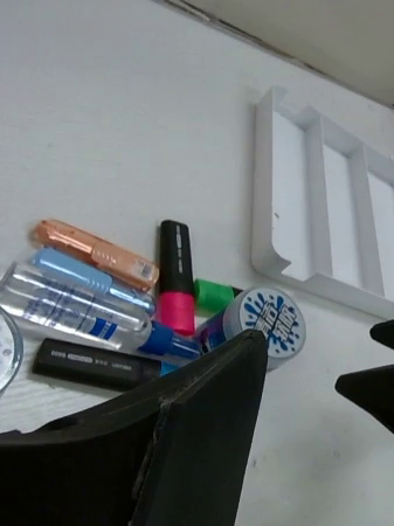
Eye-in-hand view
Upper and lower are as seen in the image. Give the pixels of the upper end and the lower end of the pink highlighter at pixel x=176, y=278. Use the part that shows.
x=175, y=220 and x=176, y=337
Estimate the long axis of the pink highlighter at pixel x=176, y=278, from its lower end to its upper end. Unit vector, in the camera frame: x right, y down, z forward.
[-0.02, -0.84, 0.54]
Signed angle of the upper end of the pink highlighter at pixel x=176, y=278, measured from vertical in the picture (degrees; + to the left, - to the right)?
0
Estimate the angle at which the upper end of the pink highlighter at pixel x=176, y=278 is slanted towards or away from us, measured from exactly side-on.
31° away from us
